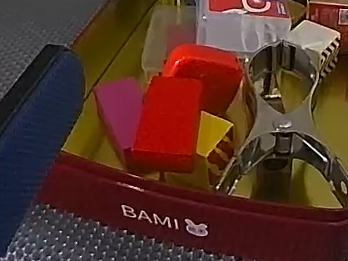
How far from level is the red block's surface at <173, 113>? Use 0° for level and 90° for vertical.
2 deg

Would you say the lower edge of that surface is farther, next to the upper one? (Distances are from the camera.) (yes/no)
no

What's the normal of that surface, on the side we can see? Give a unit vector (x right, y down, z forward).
x=-0.05, y=-0.70, z=-0.72

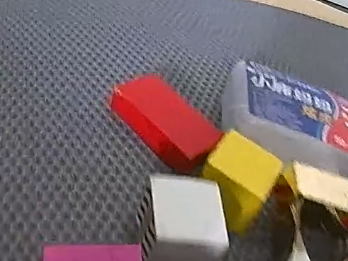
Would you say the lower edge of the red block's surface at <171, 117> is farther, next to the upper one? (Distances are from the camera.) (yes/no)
no

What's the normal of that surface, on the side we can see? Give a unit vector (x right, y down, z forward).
x=0.24, y=-0.66, z=-0.71

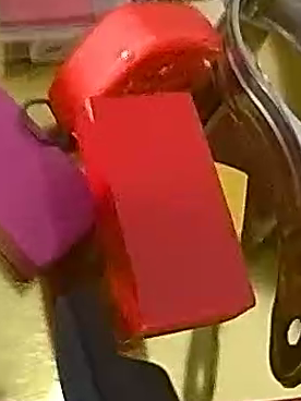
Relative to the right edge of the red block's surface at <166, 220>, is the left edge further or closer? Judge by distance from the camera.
closer

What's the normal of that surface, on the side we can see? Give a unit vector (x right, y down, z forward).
x=0.30, y=-0.40, z=-0.87

